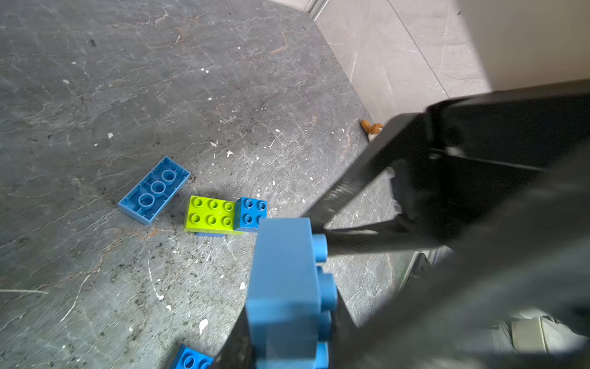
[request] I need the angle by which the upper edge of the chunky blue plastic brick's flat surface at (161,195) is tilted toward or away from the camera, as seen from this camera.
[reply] 18 deg away
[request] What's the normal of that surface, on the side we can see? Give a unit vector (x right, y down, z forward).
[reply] (0.58, -0.34, -0.74)
